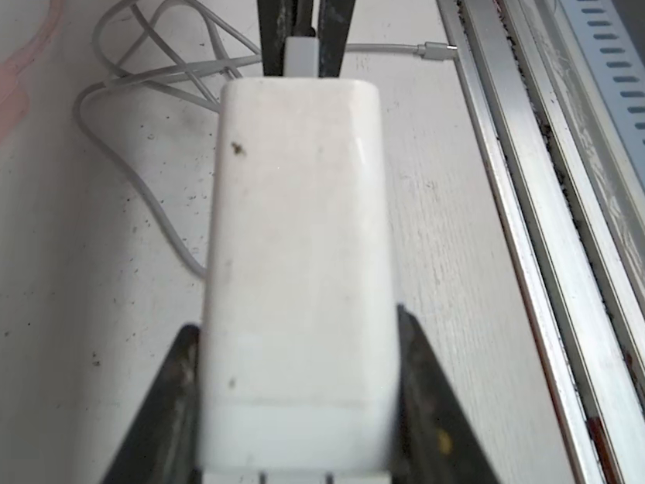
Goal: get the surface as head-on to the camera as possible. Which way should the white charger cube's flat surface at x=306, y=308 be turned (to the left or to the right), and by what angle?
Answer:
Turn it to the left by 1 degree
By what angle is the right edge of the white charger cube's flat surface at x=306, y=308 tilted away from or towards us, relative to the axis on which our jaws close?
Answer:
Towards us by 1 degree
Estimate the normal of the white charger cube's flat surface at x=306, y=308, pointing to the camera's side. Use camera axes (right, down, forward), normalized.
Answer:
x=0.04, y=-0.12, z=-0.99
